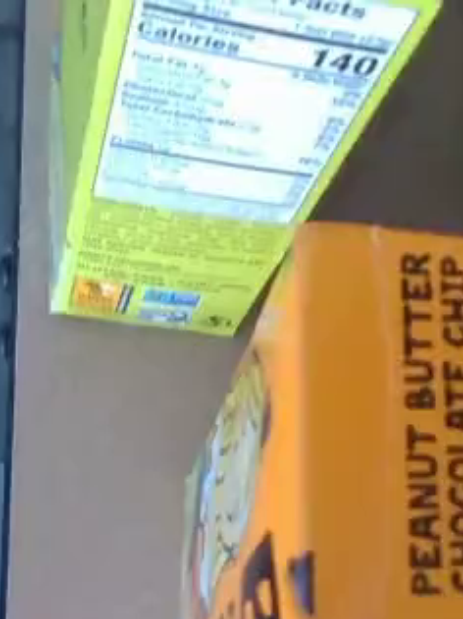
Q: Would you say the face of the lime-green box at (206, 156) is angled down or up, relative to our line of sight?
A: down
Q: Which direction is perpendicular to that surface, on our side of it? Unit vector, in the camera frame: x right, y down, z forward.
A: [-0.06, 0.92, -0.38]
